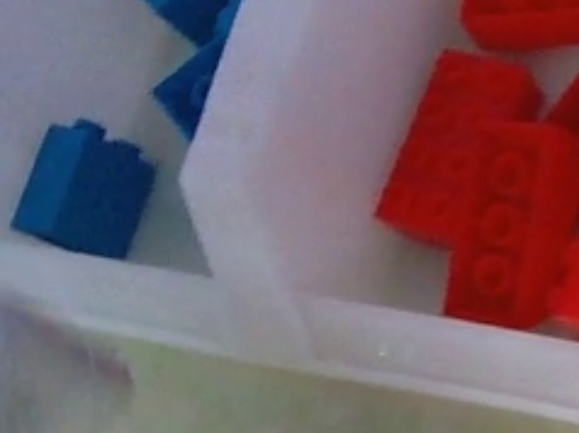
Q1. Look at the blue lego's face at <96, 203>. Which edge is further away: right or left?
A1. Right.

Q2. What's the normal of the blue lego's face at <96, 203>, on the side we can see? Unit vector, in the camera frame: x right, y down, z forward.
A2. [0.79, 0.11, -0.61]

